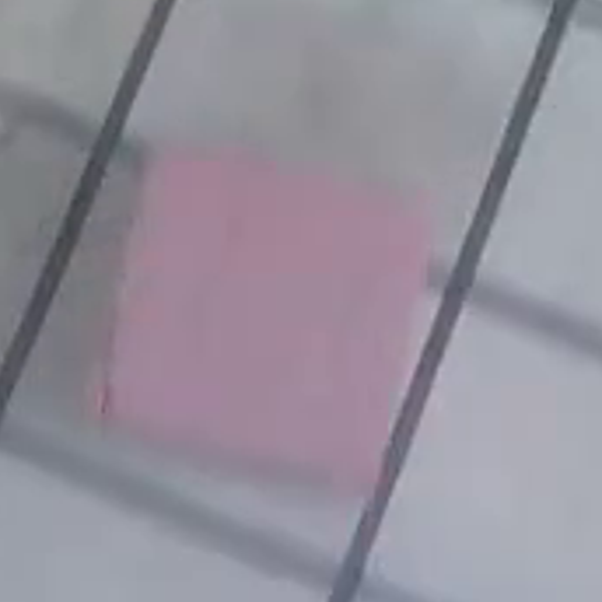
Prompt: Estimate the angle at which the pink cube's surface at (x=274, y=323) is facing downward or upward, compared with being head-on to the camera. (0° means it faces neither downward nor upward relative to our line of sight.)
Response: up by 5°

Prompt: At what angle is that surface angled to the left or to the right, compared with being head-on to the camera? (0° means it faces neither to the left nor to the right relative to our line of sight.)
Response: left by 1°

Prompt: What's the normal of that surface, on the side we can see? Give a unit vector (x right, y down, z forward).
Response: (-0.02, -0.09, -1.00)

